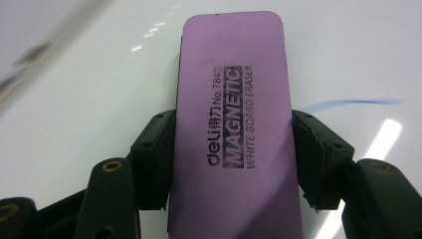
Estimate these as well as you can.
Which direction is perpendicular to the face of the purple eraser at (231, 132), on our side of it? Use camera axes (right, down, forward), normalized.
x=-0.08, y=-0.29, z=-0.95
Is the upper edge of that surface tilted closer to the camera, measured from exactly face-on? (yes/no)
No.
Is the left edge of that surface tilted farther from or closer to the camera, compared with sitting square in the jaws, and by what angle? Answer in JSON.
{"direction": "farther", "degrees": 5}
